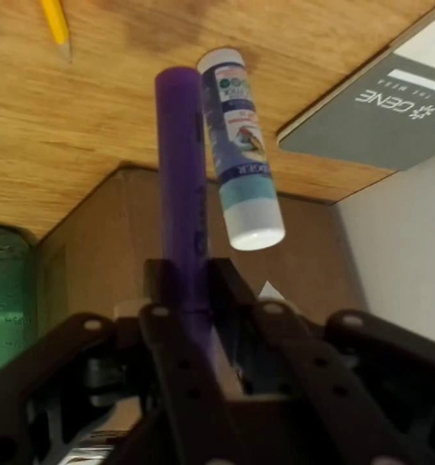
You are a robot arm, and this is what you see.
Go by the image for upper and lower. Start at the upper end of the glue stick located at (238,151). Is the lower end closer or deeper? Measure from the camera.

closer

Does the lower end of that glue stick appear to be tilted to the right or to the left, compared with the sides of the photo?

right

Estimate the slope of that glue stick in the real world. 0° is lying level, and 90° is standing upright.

85 degrees

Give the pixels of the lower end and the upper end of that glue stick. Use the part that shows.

(256,249) and (219,48)

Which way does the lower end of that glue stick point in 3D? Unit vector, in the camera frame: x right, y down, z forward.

(0.15, 0.95, -0.28)

